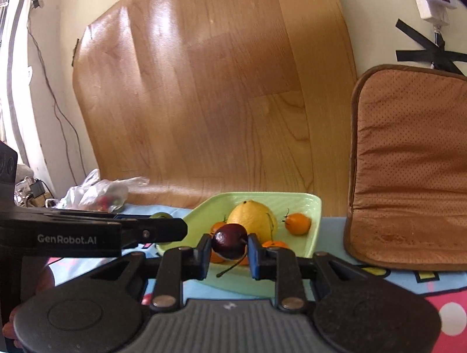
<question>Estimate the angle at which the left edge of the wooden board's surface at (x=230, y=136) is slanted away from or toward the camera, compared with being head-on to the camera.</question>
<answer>away from the camera by 27 deg</answer>
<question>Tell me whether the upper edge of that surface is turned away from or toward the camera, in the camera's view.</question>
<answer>toward the camera</answer>
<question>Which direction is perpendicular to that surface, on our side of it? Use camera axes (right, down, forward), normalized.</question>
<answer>x=-0.43, y=0.42, z=-0.80</answer>
